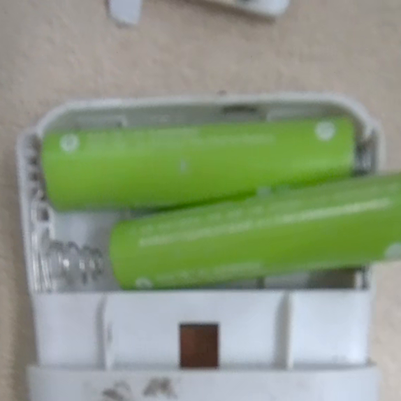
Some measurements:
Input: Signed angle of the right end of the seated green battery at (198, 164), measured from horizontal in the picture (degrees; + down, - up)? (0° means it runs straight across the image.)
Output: -6
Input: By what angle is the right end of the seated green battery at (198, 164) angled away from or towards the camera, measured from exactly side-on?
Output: 2° towards
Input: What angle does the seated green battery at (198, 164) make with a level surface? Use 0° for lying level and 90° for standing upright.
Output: 1°
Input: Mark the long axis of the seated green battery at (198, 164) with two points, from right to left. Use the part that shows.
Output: (356, 148) and (44, 180)
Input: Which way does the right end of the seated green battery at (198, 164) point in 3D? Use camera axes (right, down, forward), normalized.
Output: (1.00, -0.09, -0.03)
